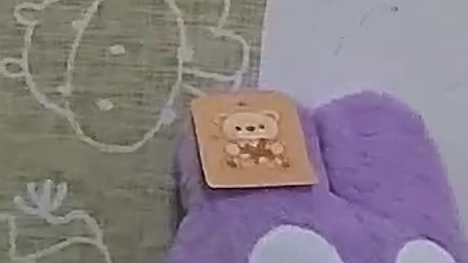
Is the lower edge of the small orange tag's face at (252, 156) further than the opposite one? no
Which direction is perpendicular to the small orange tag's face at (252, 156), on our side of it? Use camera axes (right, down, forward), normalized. x=0.08, y=-0.69, z=-0.72
